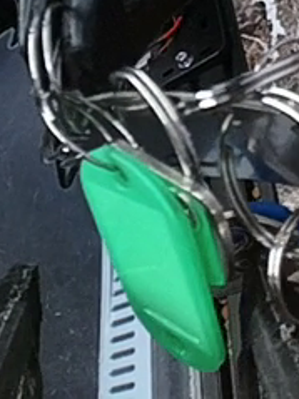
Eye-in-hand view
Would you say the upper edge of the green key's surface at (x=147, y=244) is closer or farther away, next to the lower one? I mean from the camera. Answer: Closer.
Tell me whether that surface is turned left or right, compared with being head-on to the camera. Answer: Left.
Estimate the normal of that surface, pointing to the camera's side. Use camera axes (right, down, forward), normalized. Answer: x=-0.73, y=0.41, z=-0.54
